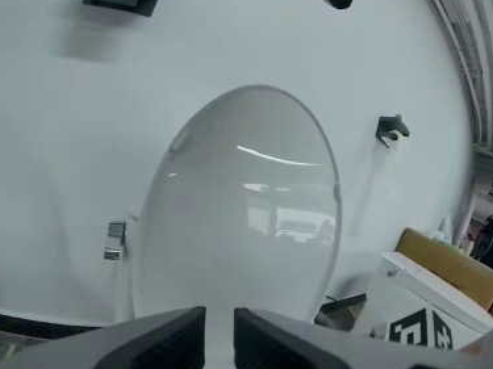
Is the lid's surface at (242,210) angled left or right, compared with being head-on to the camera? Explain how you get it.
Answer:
Normal (right, down, forward): x=0.52, y=0.01, z=-0.86
Result: Right.
